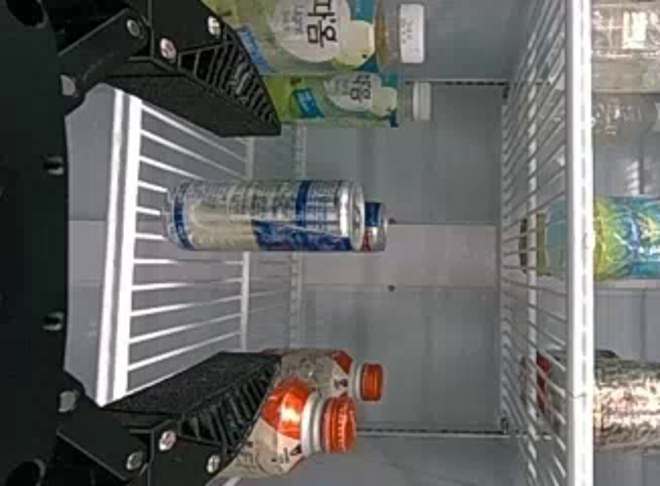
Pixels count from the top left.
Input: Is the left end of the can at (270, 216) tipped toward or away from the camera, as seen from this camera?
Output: away from the camera
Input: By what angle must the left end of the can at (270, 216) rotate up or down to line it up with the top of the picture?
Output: turn it 1 degree up
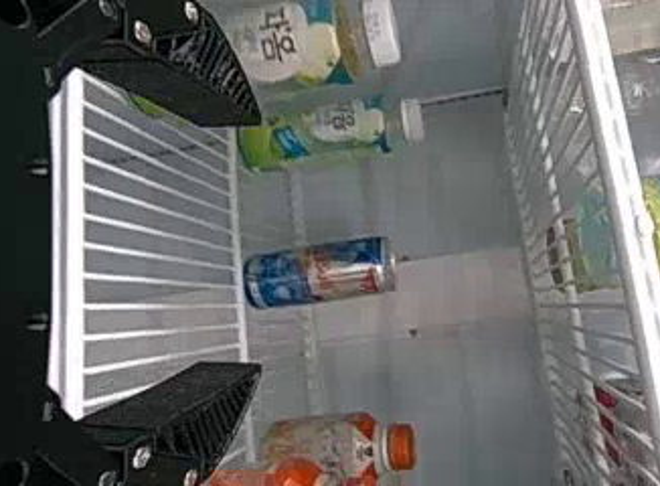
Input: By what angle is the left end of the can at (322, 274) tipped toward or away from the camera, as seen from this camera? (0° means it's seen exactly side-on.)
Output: 21 degrees away from the camera
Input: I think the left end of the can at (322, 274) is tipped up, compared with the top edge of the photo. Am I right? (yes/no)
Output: no
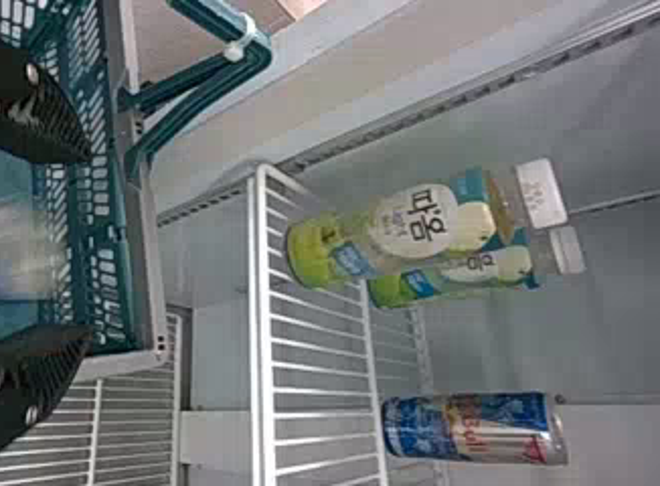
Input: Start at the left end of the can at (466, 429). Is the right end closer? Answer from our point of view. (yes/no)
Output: yes
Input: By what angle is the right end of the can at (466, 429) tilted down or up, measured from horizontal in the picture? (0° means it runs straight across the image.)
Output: 1 degree down
